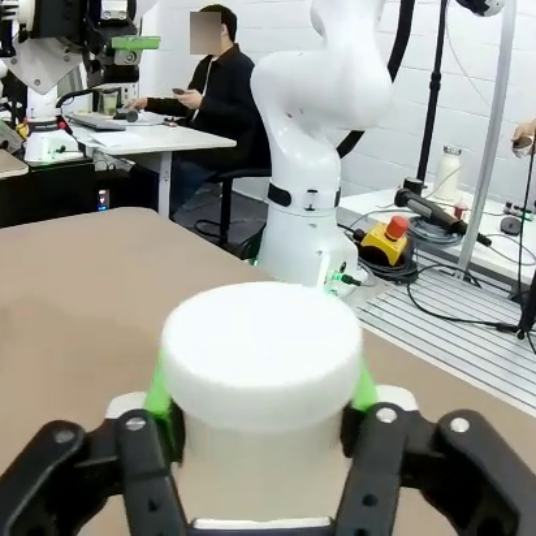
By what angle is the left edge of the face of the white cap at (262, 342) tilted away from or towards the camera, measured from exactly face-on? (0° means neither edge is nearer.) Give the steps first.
Normal (right, down, forward): (-0.01, -0.89, -0.46)
Result: 1° away

